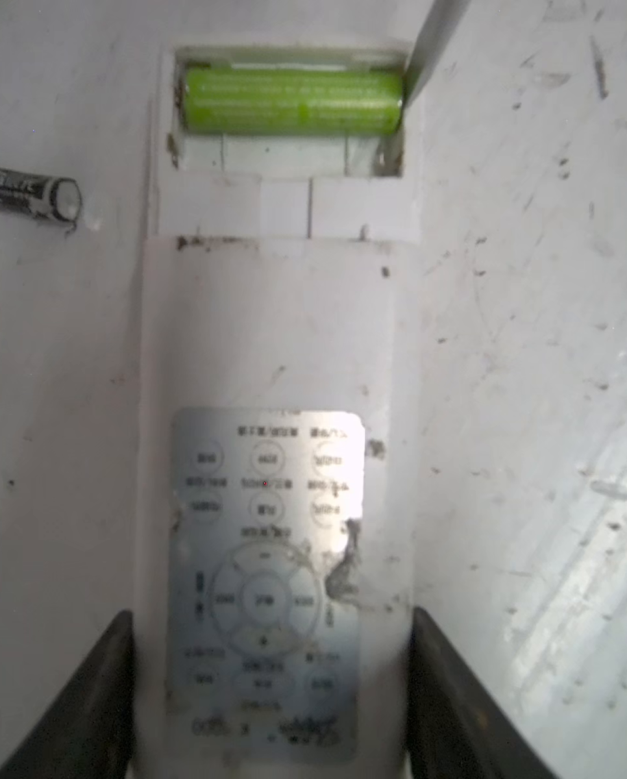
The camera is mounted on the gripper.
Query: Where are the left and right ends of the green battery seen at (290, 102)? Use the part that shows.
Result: (180, 102) and (402, 103)
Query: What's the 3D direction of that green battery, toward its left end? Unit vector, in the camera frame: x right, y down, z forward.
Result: x=-1.00, y=-0.07, z=0.00
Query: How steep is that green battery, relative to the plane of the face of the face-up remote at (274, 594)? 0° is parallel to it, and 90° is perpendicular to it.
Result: 4 deg
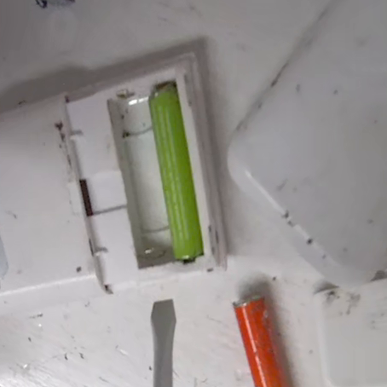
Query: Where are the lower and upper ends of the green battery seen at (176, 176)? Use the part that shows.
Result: (190, 260) and (161, 84)
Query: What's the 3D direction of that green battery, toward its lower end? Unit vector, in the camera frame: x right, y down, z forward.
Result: x=0.19, y=0.97, z=-0.18
